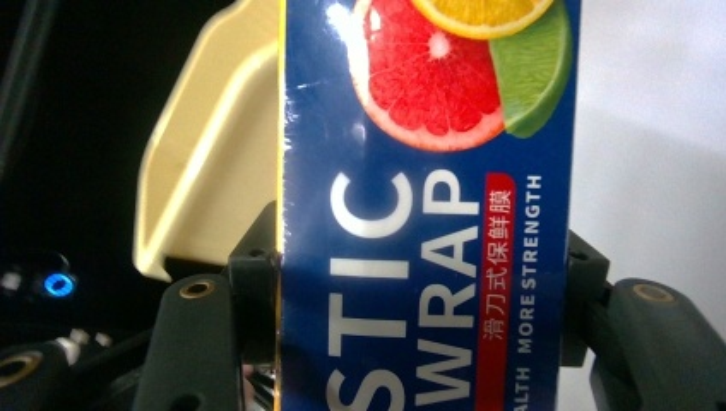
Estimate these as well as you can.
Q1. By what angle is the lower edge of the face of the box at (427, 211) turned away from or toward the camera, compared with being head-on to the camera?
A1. 4 degrees away

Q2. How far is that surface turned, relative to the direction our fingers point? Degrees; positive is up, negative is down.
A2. 15

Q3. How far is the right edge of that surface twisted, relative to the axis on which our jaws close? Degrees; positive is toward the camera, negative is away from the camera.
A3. 4

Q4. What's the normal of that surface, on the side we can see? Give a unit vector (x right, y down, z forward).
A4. (-0.07, 0.06, -1.00)

